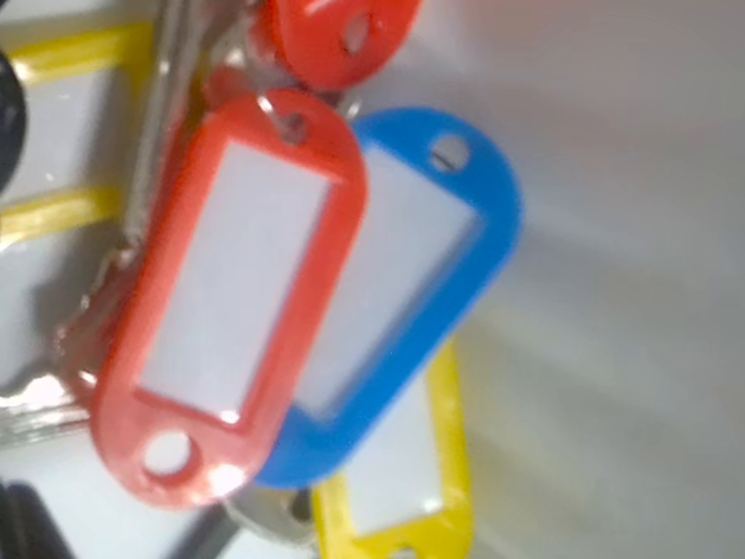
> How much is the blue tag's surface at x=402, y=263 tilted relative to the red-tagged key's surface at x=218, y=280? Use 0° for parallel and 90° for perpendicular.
4 deg
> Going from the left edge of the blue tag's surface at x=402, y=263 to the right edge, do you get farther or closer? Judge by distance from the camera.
farther
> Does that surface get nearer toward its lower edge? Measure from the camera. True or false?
false
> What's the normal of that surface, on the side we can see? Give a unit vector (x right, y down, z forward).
x=0.45, y=0.38, z=-0.81
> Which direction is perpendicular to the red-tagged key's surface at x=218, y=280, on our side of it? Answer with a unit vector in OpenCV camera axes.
x=0.51, y=0.38, z=-0.77
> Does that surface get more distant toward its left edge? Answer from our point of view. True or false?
false
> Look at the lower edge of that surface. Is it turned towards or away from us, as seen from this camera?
away from us
